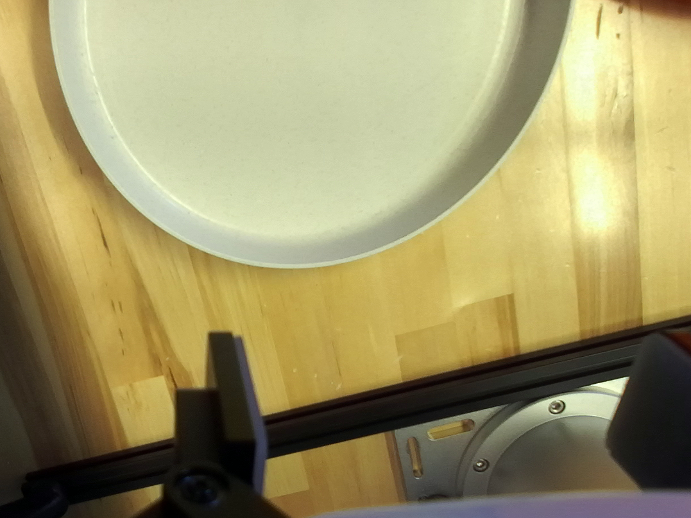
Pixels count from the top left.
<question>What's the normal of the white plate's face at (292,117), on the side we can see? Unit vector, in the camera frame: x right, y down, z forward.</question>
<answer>x=0.25, y=0.19, z=-0.95</answer>
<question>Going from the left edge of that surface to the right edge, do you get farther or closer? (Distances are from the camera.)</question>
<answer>Farther.</answer>
